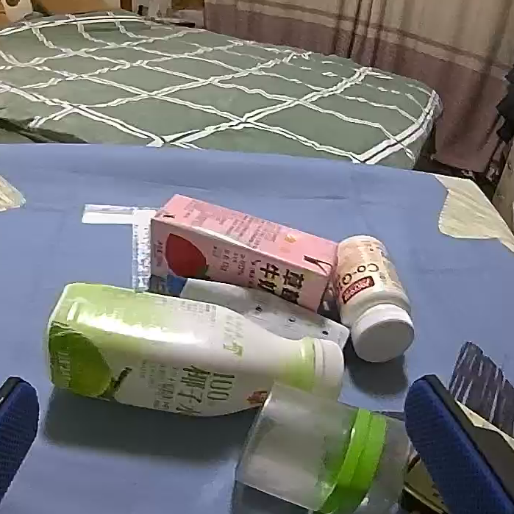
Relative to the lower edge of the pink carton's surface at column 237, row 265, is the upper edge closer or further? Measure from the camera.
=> Closer
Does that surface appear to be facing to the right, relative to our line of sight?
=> No
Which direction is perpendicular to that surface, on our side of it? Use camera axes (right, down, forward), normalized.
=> x=-0.29, y=0.43, z=-0.85
